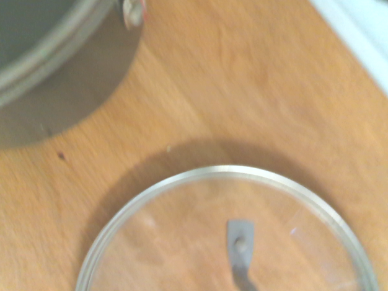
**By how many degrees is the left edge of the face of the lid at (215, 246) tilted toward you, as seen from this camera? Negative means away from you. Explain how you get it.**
Normal (right, down, forward): [0.07, -0.10, -0.99]
Result: 7

